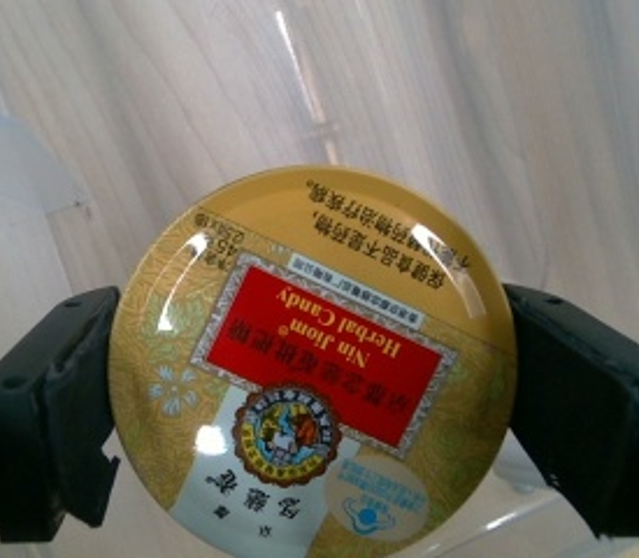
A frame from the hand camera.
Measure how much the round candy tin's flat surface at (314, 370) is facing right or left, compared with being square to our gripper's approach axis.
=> 0 deg
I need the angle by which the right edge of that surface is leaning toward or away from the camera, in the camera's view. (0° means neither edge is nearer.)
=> 7 deg away
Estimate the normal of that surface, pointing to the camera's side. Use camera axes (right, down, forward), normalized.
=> x=0.12, y=0.05, z=-0.99
